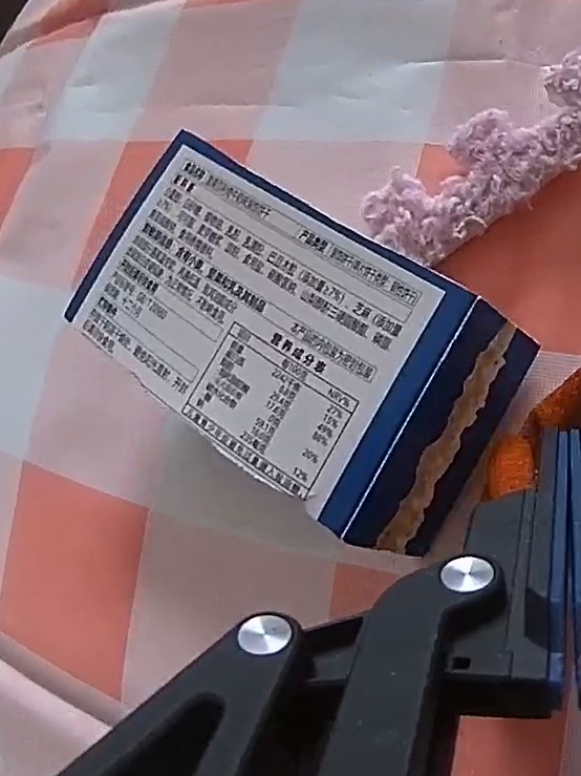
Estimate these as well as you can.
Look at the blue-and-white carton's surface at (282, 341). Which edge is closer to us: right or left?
Right

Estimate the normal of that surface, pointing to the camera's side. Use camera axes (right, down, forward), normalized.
[-0.35, -0.17, -0.92]

